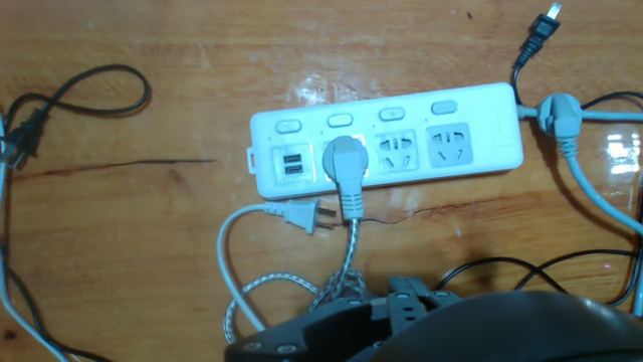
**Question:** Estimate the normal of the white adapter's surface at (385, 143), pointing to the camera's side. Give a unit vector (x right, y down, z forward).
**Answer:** (-0.02, -0.03, -1.00)

